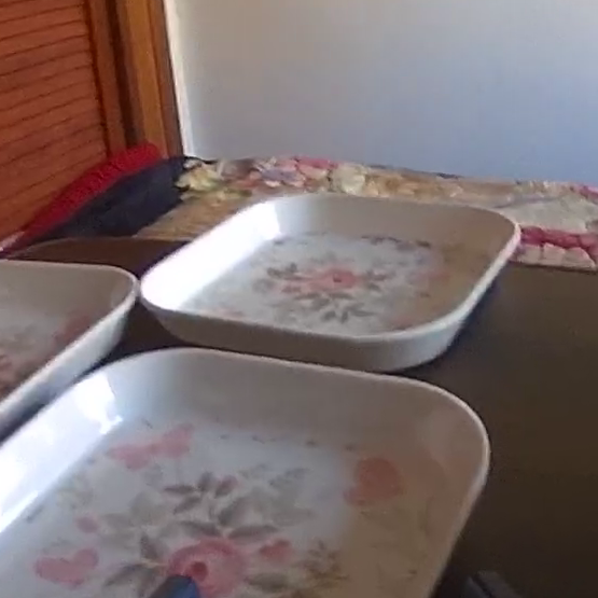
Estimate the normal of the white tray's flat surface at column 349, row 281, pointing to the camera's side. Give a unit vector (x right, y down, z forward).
(-0.09, -0.89, -0.45)
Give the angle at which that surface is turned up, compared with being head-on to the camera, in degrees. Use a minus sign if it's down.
64
